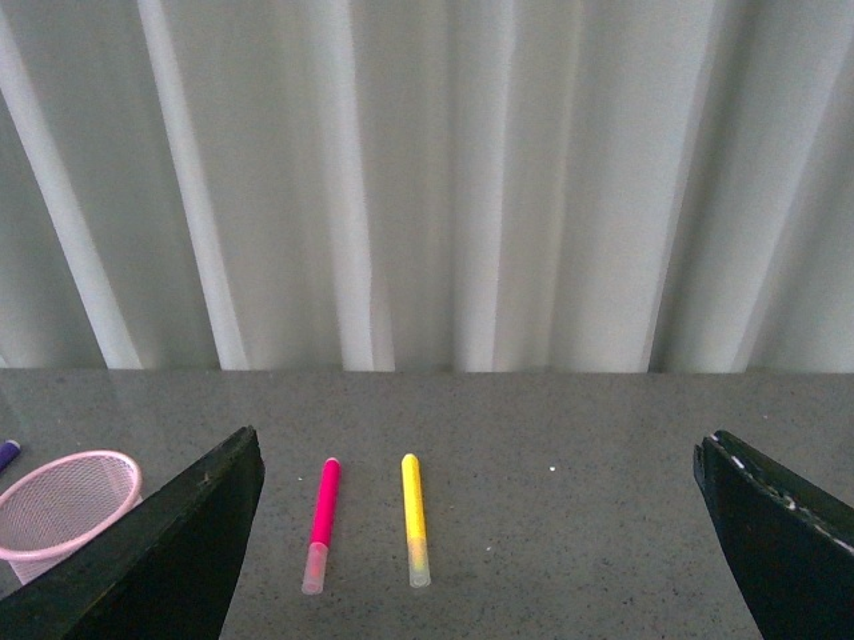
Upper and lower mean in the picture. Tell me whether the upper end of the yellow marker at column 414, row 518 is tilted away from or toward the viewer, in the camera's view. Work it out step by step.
Ends: upper column 409, row 453; lower column 420, row 587
Axis, lower to upper (right, down, forward): [-0.09, -0.52, 0.85]
Result: away from the viewer
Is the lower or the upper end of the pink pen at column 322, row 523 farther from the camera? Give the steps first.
Ends: upper column 333, row 457; lower column 311, row 594
Axis, lower to upper (right, down, forward): [-0.04, -0.51, 0.86]
Result: the upper end
